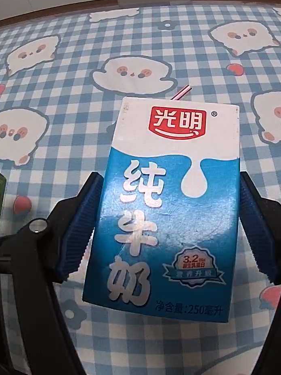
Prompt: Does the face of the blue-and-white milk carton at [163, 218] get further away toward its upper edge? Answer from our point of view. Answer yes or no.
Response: yes

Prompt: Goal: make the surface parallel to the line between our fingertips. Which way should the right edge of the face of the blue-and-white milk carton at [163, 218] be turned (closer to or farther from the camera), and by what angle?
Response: turn it farther from the camera by 3 degrees

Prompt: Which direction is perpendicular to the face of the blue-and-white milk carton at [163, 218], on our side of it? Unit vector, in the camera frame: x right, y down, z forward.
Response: [-0.16, -0.27, -0.95]

